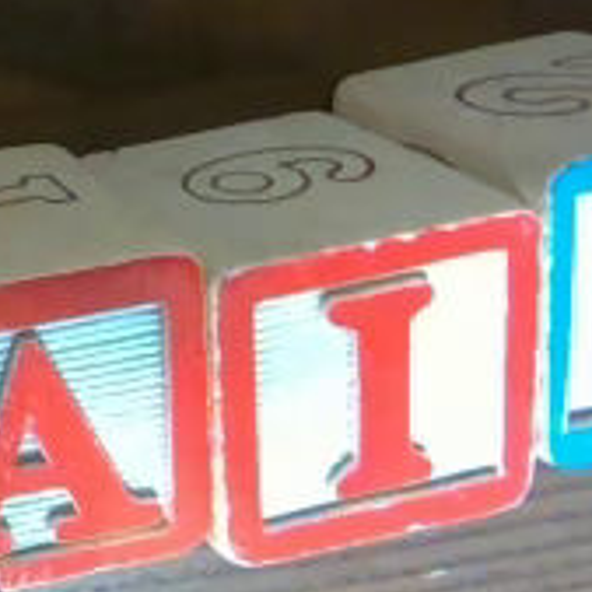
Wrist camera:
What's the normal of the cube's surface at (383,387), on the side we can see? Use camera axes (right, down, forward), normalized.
(0.52, 0.36, -0.78)
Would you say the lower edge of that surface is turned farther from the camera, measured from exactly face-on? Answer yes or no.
Yes.
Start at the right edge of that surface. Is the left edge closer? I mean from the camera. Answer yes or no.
Yes.
